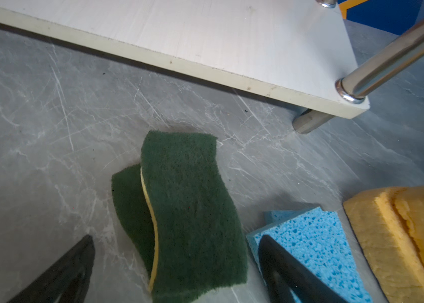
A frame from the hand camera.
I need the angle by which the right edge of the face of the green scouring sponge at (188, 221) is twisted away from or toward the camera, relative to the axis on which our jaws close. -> 11 deg away
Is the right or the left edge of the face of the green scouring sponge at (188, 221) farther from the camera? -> Right
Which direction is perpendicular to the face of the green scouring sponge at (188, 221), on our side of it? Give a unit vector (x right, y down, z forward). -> x=0.38, y=-0.42, z=-0.83
